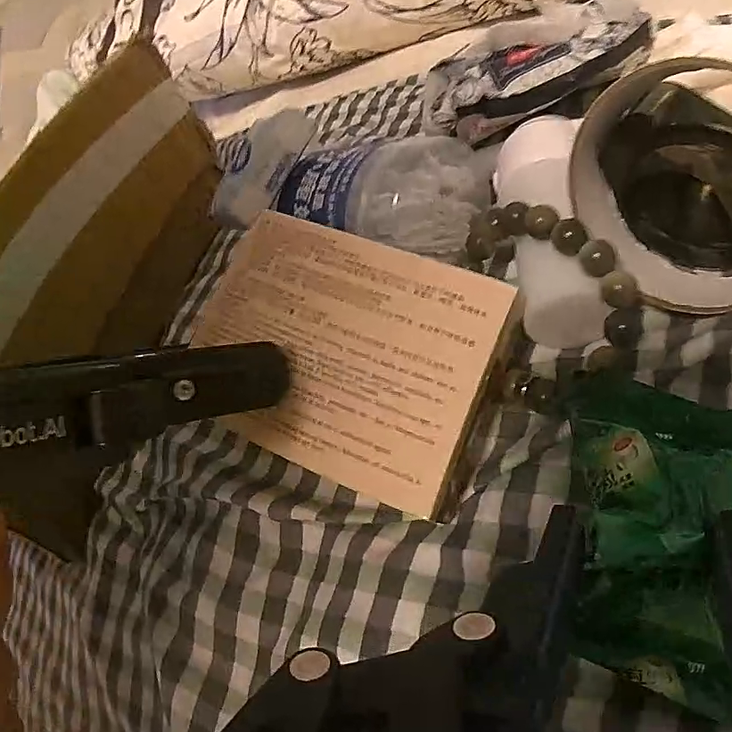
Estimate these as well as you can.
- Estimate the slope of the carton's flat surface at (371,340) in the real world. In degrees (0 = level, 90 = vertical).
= 24 deg
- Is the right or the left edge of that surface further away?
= the left edge
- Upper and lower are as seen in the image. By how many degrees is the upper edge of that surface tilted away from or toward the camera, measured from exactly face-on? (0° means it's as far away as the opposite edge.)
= away from the camera by 20 deg
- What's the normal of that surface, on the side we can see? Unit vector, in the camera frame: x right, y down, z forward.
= x=-0.34, y=-0.27, z=-0.90
